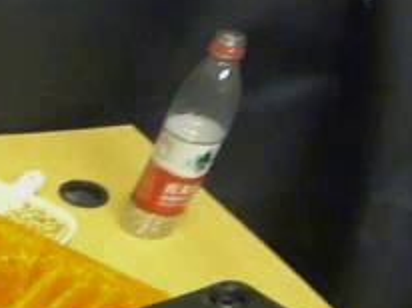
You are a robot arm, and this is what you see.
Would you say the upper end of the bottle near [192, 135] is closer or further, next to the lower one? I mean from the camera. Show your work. Ends: upper [234, 31]; lower [139, 236]
Axis, lower to upper (right, down, forward): (0.36, -0.88, -0.30)
Result: Closer.
